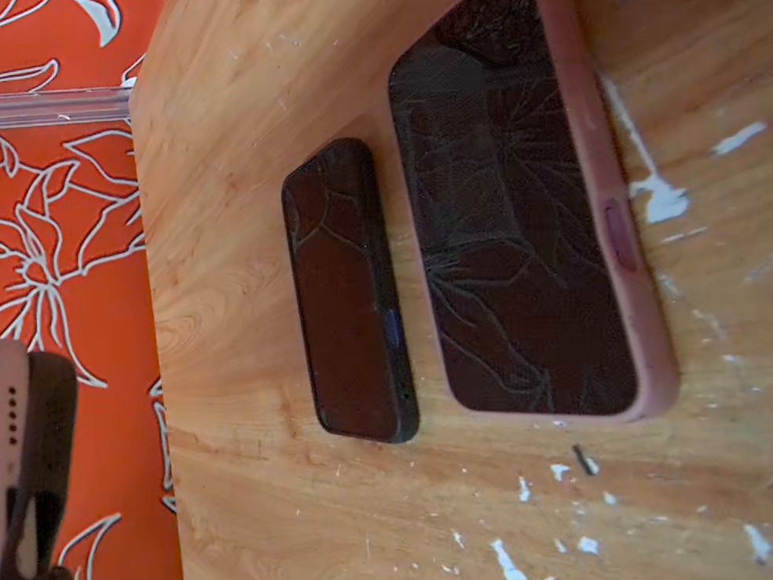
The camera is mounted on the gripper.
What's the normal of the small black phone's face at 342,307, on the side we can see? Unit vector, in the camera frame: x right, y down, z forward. [-0.80, 0.08, -0.60]
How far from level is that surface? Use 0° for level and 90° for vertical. 1 degree
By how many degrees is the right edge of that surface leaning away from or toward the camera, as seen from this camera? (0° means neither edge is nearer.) toward by 57 degrees
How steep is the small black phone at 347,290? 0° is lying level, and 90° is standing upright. 1 degree
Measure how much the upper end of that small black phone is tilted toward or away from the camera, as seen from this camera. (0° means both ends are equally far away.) away by 4 degrees
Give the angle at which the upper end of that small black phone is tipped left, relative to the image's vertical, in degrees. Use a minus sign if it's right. 8
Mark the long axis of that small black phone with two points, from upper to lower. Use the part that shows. 326,142 and 368,442
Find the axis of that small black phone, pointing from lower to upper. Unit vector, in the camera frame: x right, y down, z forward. [-0.13, -0.99, 0.05]
